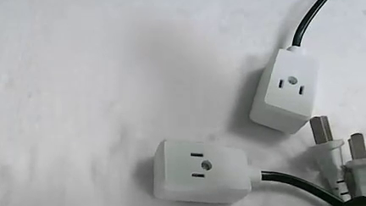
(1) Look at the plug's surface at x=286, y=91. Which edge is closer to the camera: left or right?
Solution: the left edge
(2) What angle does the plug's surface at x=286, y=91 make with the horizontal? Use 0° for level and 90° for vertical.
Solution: 1 deg
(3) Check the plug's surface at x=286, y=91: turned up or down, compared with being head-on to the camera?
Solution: up
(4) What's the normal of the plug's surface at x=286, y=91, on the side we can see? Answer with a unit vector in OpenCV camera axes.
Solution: x=0.24, y=-0.52, z=-0.82
